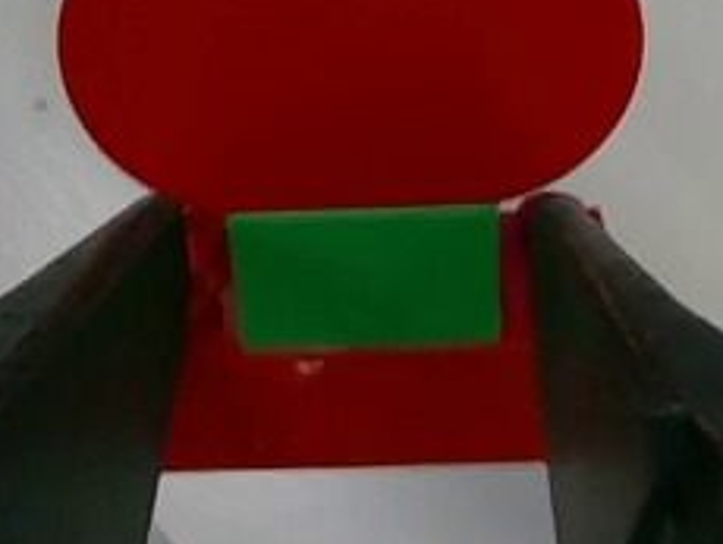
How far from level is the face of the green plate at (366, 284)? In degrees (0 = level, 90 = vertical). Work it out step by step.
Normal (right, down, forward): x=-0.05, y=0.43, z=-0.90
Up: x=-0.04, y=-0.01, z=-1.00
Result: 26 degrees
